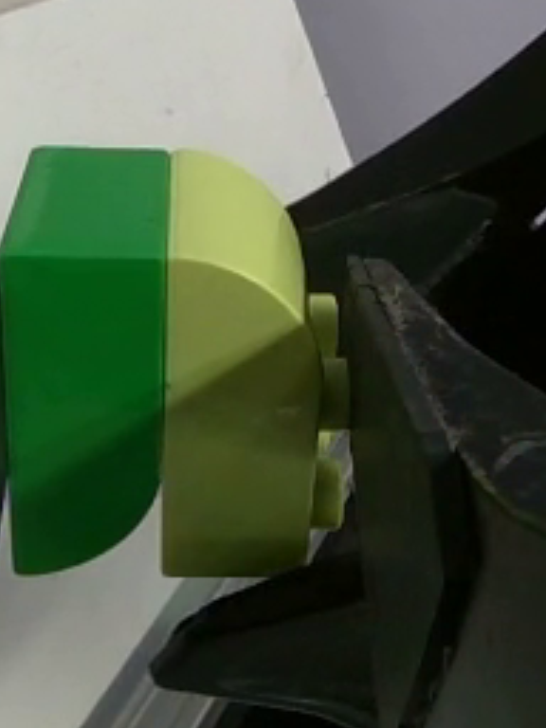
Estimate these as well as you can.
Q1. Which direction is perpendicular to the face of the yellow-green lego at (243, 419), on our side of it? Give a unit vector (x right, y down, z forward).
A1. (0.08, 0.55, -0.83)

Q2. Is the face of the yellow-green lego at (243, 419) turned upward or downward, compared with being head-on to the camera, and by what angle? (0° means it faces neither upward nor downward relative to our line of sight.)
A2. down by 36°

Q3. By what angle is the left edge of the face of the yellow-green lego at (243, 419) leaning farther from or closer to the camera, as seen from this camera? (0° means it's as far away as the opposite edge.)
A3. closer by 4°

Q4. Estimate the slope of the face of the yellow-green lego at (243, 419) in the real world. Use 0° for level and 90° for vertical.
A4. 62°

